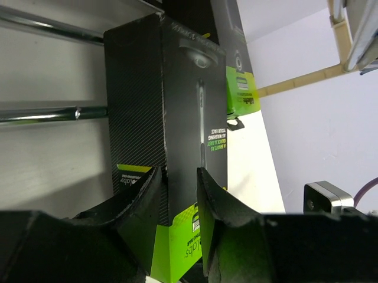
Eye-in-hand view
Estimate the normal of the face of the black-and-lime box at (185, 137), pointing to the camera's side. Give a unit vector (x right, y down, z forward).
[0.84, 0.03, -0.54]

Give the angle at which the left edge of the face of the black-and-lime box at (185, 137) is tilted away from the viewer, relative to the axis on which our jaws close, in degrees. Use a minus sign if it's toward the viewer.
-58

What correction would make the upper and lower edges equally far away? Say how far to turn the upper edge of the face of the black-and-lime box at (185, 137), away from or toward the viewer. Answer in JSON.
{"turn": "away", "degrees": 2}

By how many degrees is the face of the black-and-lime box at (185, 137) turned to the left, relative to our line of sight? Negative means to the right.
-56

